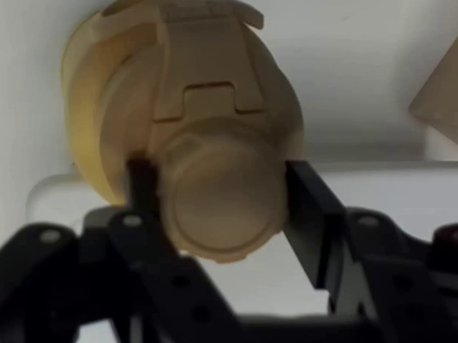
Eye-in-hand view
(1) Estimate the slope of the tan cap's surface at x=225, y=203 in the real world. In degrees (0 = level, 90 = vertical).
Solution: 5°
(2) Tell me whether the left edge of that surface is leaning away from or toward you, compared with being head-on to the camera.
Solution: toward
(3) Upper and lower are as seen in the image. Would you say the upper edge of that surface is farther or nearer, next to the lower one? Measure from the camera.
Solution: nearer
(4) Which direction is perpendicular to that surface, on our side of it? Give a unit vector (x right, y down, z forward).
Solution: [0.23, 0.24, -0.94]
